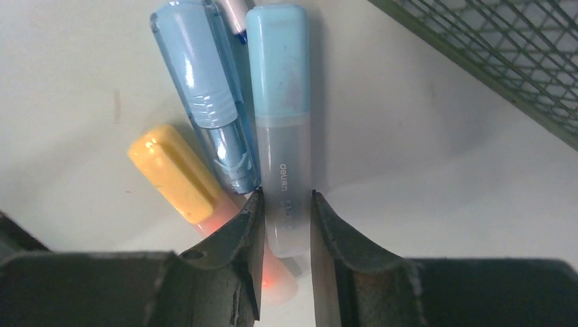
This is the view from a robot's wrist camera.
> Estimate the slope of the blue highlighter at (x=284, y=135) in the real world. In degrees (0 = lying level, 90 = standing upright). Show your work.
Ends: upper (x=279, y=4); lower (x=289, y=256)
Axis, lower to upper (right, down, forward): x=-0.03, y=-0.90, z=-0.43
Up: x=0.12, y=0.40, z=-0.91
Result: 1°
